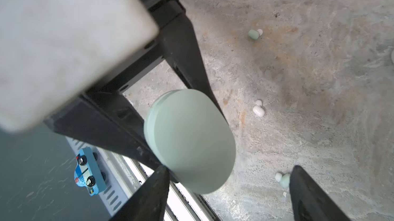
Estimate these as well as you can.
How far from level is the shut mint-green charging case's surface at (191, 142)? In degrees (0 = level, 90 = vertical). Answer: 34 degrees
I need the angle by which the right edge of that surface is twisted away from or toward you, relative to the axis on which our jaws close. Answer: Away from me by 24 degrees
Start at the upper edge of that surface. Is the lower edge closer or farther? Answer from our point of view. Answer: Farther
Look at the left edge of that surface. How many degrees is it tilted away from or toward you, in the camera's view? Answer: Toward me by 15 degrees
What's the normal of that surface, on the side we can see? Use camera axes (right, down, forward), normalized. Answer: [0.27, 0.08, -0.96]
